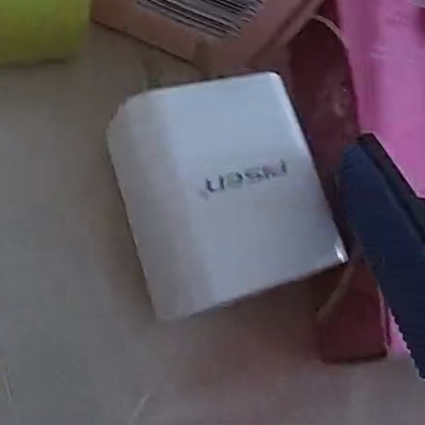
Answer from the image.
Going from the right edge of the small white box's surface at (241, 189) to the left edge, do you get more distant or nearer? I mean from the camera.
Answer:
Nearer
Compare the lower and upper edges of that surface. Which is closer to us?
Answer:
Lower
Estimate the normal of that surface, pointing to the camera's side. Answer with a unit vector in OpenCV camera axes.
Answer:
[0.33, -0.28, -0.90]
